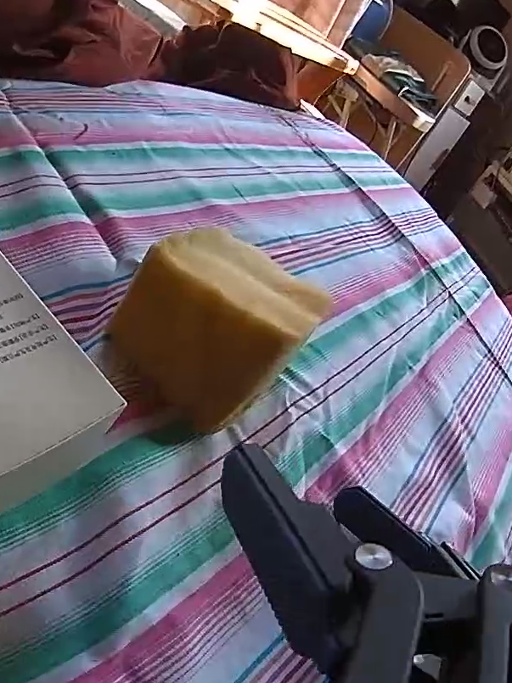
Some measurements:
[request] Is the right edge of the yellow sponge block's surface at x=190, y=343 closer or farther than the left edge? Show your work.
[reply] Normal (right, down, forward): [-0.35, 0.31, -0.88]
Result: closer
